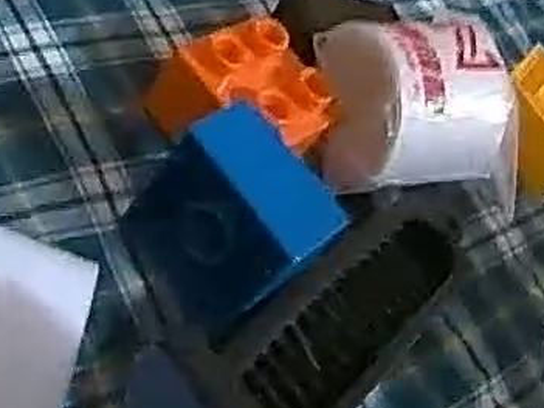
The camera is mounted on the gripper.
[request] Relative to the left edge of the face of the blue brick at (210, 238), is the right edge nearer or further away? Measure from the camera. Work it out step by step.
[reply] Normal (right, down, forward): [-0.56, 0.35, -0.75]
Result: Nearer.
